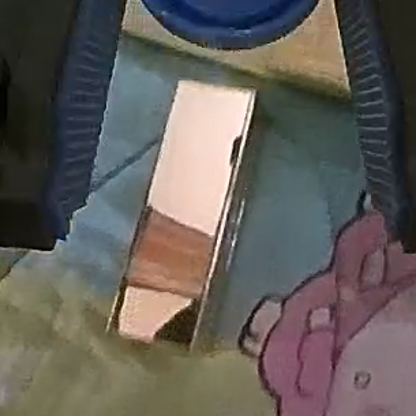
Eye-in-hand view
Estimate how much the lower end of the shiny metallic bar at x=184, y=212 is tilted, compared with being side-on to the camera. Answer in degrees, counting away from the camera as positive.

-7

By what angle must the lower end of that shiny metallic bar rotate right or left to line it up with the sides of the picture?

Turn it right by 16 degrees

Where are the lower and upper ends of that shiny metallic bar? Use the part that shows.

x=146, y=341 and x=222, y=81

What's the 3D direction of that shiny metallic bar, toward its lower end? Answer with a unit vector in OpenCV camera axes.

(-0.25, 0.96, -0.14)

